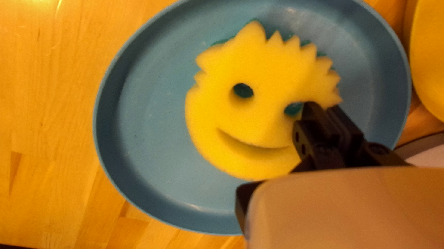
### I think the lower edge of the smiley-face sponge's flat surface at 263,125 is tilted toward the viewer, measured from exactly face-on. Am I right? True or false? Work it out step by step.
Normal (right, down, forward): (-0.10, 0.40, -0.91)
Result: false

